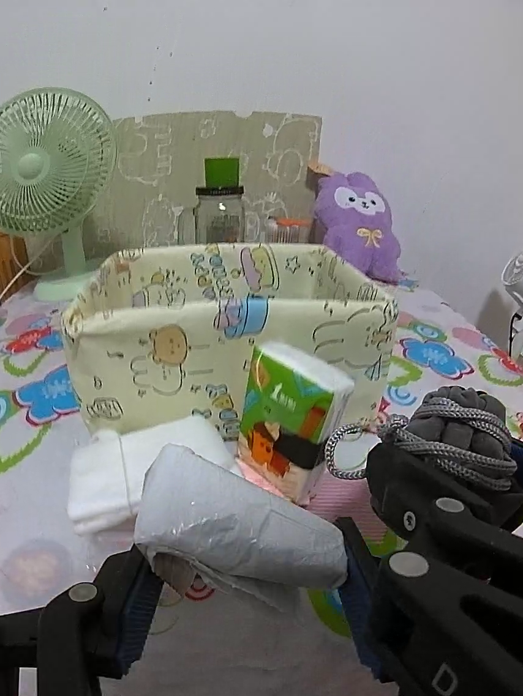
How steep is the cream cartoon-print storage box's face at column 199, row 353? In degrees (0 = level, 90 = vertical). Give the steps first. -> Normal (right, down, forward): x=0.18, y=0.49, z=-0.86
Up: x=0.03, y=-0.88, z=-0.47
Result: 89 deg
